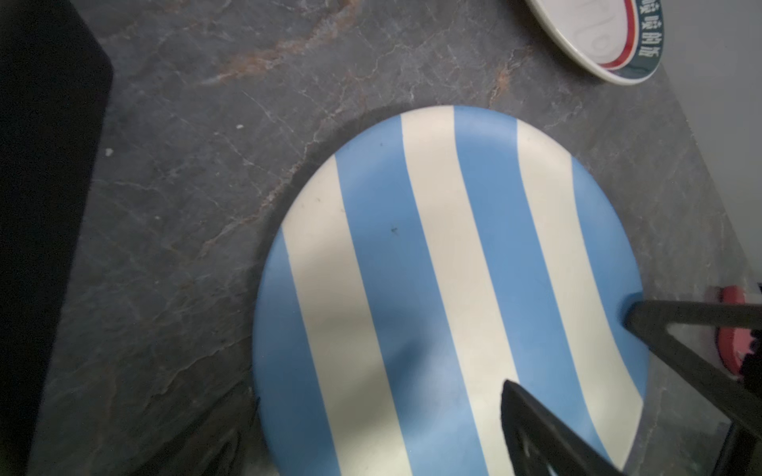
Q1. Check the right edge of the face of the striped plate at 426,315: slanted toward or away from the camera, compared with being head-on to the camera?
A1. Away from the camera.

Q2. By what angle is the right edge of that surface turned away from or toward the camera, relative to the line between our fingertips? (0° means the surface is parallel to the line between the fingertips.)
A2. 17 deg away from the camera.

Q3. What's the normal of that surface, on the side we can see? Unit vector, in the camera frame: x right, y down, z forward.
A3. [0.31, -0.15, -0.94]

